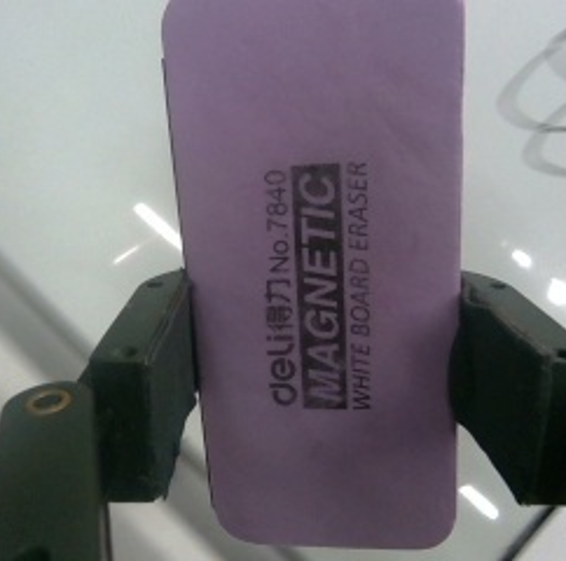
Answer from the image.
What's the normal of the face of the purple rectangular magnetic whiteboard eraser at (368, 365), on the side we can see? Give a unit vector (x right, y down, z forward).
[-0.09, 0.21, -0.97]

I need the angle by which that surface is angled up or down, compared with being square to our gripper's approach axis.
5° up

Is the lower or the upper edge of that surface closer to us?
The upper edge

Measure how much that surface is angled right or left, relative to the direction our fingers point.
6° left

